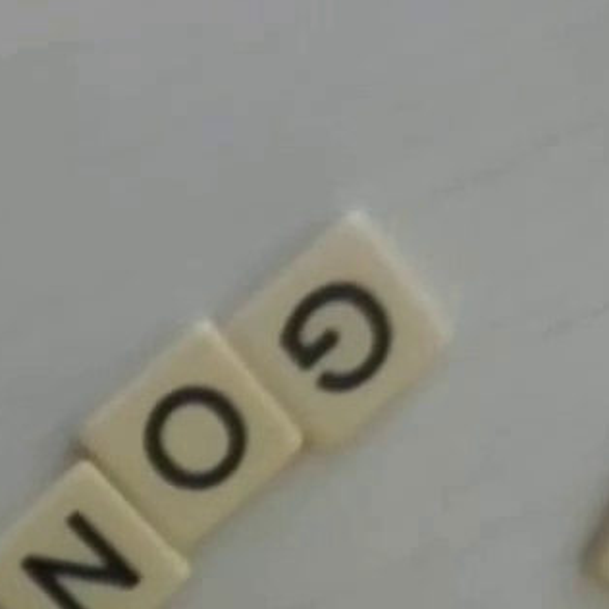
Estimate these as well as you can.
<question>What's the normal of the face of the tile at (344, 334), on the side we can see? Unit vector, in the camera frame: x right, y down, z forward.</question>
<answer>[0.31, 0.04, -0.95]</answer>
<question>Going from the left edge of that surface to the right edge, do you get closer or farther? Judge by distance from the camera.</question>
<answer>Farther.</answer>
